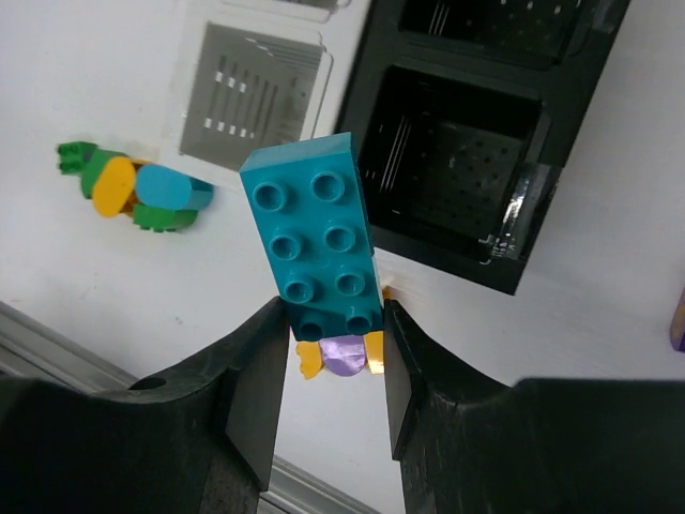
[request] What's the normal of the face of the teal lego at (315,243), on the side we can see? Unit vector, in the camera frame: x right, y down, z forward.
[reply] [-0.03, 0.48, -0.87]
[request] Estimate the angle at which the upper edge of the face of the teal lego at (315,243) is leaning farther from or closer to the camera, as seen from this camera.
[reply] 27 degrees closer to the camera
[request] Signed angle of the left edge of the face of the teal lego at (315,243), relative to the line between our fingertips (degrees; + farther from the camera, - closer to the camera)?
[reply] 0
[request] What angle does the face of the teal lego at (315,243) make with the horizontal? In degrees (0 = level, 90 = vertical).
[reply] 28 degrees
